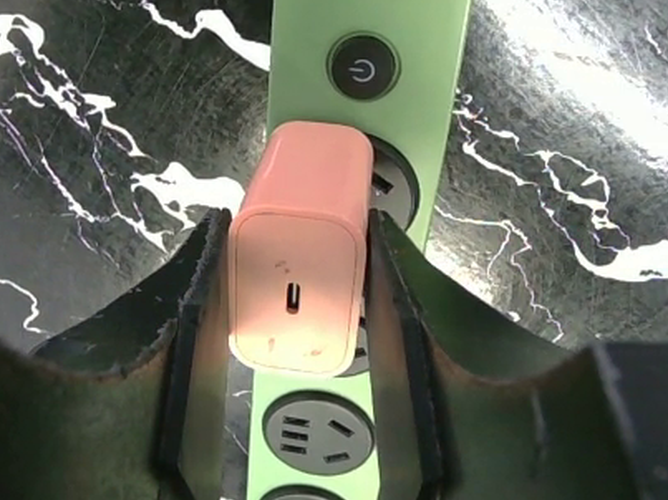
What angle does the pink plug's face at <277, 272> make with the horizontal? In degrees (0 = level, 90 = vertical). 6°
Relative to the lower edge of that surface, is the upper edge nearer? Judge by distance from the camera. Yes
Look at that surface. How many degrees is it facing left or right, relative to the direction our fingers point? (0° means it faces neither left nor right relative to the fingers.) 8° left
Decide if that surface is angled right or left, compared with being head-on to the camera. Left
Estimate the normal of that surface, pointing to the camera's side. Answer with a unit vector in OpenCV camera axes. [-0.08, 0.47, -0.88]
